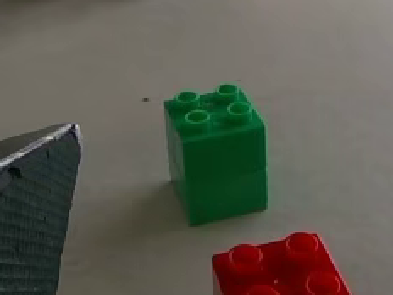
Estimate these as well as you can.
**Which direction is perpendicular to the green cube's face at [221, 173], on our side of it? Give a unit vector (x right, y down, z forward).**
[0.21, 0.46, -0.86]

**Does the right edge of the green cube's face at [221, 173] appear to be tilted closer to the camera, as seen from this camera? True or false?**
false

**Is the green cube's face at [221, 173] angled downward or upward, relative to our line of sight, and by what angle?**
31° down

